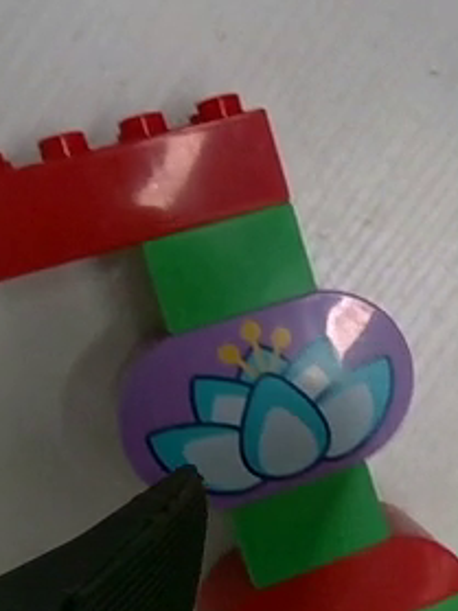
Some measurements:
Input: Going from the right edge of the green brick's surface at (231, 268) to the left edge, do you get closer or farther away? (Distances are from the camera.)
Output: Closer.
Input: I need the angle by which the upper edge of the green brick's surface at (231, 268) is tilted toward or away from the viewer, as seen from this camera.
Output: 0°.
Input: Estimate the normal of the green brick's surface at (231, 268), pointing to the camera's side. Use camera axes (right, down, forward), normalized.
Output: [0.14, 0.04, -0.99]
